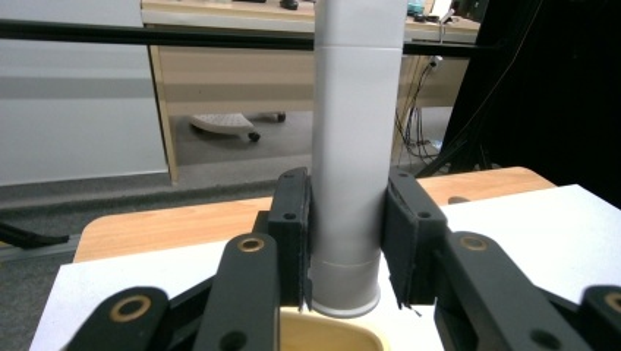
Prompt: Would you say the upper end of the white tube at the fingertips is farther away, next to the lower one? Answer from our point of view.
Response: No.

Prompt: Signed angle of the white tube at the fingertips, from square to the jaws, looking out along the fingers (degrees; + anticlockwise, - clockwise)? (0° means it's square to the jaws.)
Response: -2

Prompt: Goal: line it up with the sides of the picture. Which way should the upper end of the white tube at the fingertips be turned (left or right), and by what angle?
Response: Turn it left by 4°.

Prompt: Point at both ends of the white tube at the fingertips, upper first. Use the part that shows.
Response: 363,0 and 339,317

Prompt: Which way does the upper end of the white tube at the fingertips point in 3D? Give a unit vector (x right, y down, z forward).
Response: [0.04, -0.96, -0.28]

